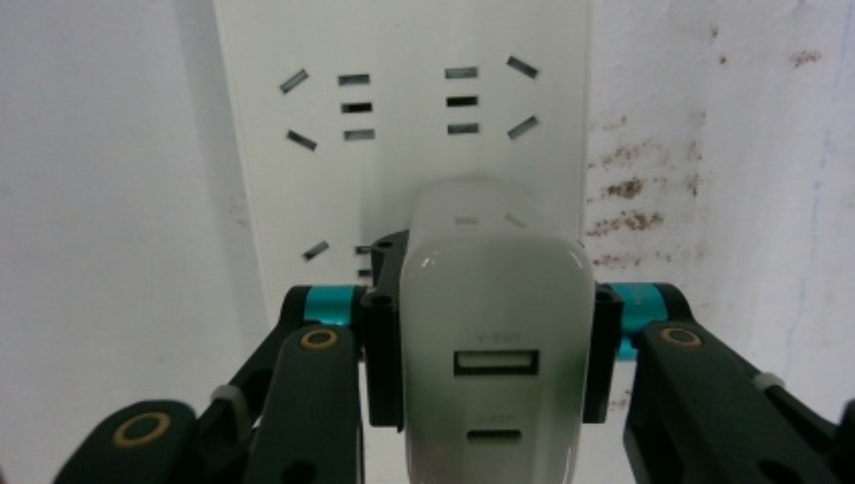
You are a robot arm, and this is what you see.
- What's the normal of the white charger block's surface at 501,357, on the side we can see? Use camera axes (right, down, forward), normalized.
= [0.00, 0.31, -0.95]
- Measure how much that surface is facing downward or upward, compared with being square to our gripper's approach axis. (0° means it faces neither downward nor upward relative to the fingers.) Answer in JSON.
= {"direction": "none", "degrees": 0}
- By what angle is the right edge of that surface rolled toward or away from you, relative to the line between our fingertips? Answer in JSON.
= {"direction": "toward", "degrees": 1}
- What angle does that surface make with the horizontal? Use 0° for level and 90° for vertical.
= 2 degrees.
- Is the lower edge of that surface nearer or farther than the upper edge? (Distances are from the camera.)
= Farther.
